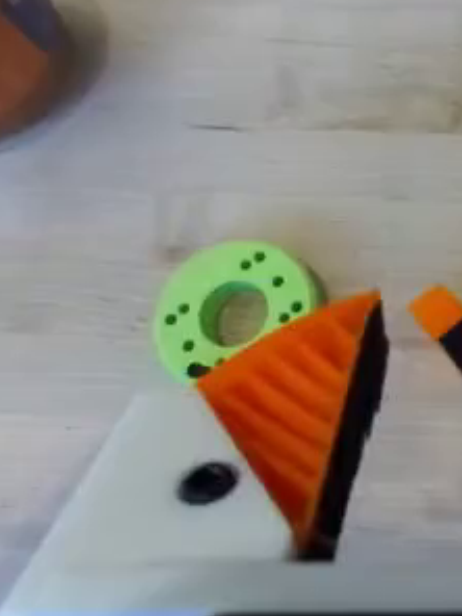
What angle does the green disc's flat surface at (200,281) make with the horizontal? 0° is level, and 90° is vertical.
1°
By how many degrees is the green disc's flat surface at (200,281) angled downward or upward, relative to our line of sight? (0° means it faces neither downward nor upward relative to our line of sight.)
up by 20°
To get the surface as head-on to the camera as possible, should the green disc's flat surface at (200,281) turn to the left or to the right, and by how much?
turn it right by 27°
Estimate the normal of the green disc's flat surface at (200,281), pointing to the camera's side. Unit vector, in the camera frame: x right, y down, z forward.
x=-0.41, y=-0.28, z=-0.87
